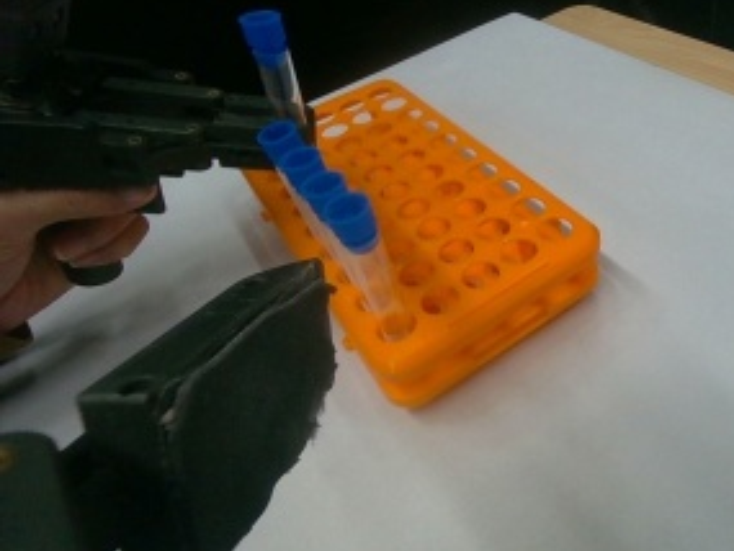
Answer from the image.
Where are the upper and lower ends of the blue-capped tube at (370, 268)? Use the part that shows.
(340, 195) and (400, 339)

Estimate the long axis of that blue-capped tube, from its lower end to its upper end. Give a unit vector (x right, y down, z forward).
[-0.26, -0.63, -0.73]

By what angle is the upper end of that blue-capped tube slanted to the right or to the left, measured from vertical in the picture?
to the left by 23°

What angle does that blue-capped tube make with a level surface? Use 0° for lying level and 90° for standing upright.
84°

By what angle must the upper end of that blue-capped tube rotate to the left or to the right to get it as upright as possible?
turn it to the left by 2°

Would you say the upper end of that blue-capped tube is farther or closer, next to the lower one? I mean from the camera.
closer

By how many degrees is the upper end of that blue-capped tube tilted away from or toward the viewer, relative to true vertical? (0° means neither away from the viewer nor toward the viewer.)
toward the viewer by 6°

